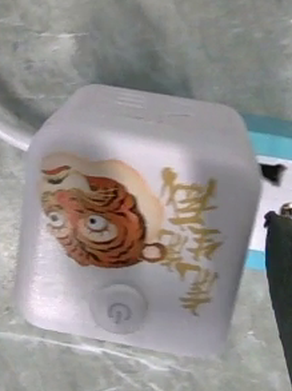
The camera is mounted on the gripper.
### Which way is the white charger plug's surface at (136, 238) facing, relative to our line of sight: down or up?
Down.

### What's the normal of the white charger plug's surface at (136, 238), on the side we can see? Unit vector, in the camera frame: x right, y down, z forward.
x=-0.08, y=0.36, z=-0.93

